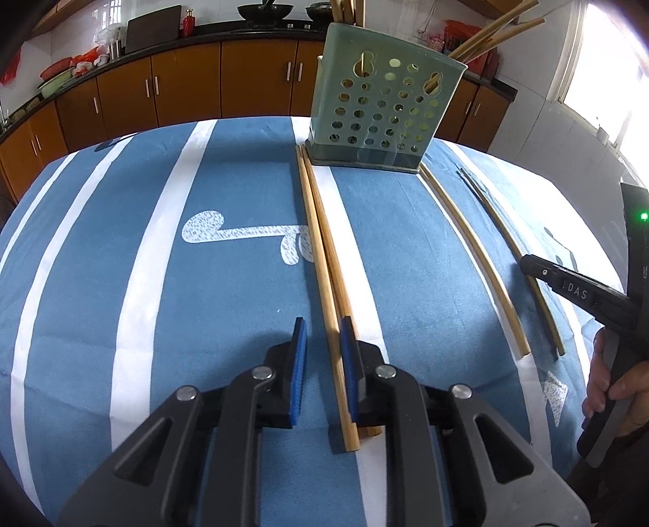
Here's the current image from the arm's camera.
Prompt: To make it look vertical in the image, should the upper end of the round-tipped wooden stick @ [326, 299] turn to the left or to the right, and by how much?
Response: turn it 10° to the right

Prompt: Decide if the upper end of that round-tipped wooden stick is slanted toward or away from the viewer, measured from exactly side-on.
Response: away from the viewer

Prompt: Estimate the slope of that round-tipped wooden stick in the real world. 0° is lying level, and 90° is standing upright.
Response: 1°

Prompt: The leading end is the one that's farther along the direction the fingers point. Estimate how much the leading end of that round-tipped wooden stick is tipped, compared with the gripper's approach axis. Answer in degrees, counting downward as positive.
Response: -40

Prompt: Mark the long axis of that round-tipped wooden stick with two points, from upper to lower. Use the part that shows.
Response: [300, 146] and [352, 451]

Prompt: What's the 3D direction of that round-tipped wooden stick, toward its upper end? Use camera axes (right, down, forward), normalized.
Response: x=-0.15, y=-0.81, z=0.57

